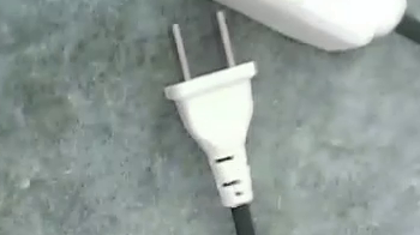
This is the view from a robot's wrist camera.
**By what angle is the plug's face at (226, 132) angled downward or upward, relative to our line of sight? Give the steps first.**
Normal (right, down, forward): (0.32, 0.12, -0.94)
Result: downward by 9 deg

